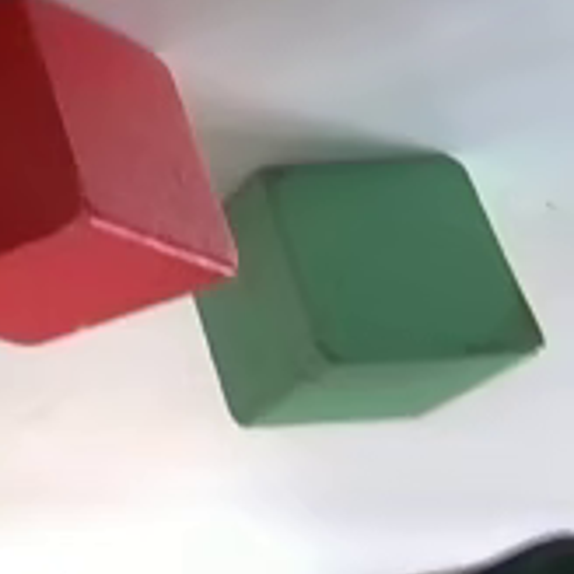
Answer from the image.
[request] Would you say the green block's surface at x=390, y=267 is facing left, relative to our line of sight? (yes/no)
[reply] No
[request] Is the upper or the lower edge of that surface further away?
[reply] Upper
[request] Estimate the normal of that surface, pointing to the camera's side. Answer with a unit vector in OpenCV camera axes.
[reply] [0.39, -0.36, -0.85]
